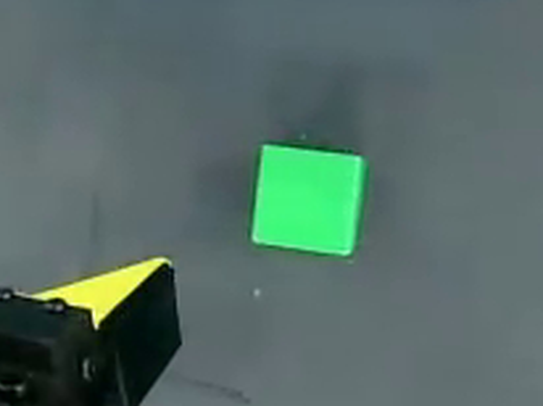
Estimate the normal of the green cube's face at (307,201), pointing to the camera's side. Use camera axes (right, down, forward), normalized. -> [-0.22, 0.02, -0.98]
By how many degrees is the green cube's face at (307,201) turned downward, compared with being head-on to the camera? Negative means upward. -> 1
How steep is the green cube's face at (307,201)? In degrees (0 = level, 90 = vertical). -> 1 degree
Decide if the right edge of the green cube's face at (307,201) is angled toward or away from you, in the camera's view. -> toward me
